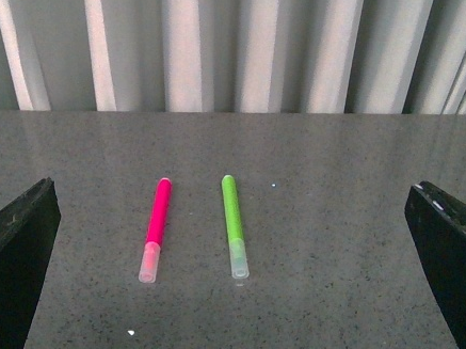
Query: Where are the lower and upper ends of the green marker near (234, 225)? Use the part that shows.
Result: (240, 278) and (228, 175)
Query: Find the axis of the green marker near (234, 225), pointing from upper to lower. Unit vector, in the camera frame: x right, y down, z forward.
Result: [0.08, 0.64, -0.76]
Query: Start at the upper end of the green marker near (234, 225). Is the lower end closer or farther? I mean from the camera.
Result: Closer.
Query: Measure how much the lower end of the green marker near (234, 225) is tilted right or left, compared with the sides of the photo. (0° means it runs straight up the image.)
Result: 7 degrees right.
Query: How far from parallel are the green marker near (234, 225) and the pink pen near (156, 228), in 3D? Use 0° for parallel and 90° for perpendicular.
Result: 5 degrees.
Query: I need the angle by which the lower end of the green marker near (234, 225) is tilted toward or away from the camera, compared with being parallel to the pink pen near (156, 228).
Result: 0 degrees.
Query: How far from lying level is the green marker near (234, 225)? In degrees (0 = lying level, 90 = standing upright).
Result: 2 degrees.
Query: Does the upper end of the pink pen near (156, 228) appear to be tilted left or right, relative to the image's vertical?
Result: Right.
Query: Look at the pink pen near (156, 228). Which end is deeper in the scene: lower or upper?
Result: The upper end.
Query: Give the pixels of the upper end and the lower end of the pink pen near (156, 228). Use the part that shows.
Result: (166, 177) and (146, 282)
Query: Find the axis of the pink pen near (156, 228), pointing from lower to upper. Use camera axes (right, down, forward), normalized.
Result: [0.00, -0.65, 0.76]
